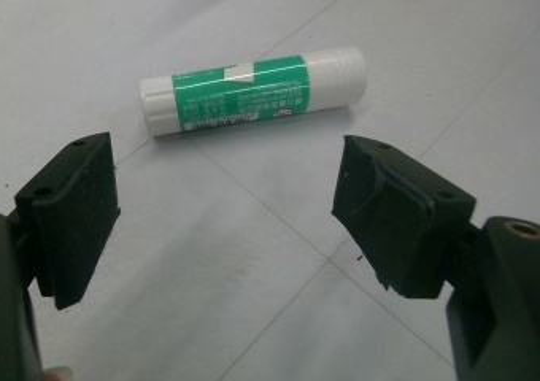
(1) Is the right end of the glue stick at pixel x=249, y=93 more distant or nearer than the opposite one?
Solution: More distant
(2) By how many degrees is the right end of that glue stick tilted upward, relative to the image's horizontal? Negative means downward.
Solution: 9
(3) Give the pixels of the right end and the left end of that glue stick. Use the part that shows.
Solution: x=365, y=74 and x=143, y=111
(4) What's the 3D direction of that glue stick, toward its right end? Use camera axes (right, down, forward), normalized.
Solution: (0.96, -0.17, 0.21)
